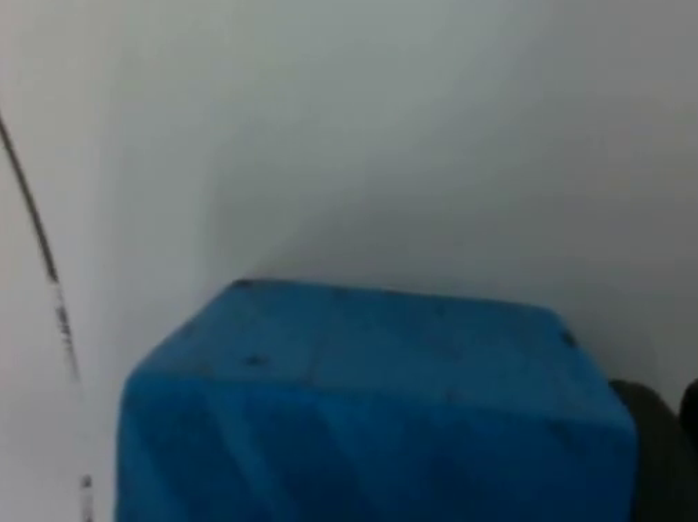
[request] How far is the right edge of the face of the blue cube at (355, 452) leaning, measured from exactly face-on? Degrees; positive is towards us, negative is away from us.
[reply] 8
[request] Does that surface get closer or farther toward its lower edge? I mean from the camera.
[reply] Farther
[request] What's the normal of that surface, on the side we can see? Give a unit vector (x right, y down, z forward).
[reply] x=-0.14, y=0.11, z=-0.98
